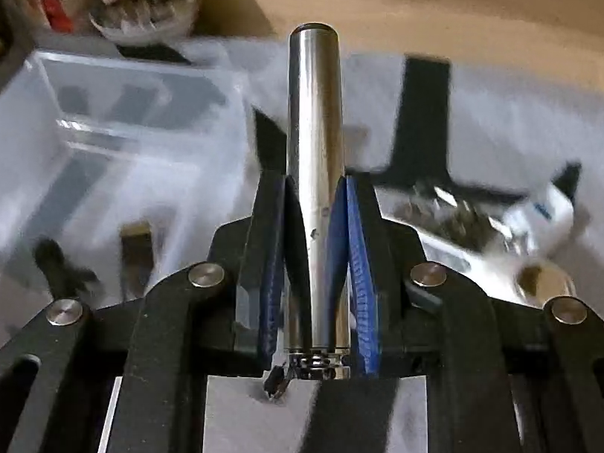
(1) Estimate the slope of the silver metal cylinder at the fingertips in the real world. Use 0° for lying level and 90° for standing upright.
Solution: 12 deg
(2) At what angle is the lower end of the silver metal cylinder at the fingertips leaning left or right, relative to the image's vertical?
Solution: Right by 1 deg
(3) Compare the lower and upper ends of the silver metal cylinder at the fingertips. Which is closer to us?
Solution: Lower
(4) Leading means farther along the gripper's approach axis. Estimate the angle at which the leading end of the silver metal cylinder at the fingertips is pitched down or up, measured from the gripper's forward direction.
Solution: Up by 36 deg
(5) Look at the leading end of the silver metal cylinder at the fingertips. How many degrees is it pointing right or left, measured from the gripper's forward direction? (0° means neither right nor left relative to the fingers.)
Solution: Left by 1 deg
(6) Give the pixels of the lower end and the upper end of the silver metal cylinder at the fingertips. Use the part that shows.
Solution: (318,377) and (312,23)
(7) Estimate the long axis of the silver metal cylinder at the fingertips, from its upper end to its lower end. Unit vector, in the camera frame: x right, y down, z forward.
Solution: x=0.00, y=0.94, z=-0.35
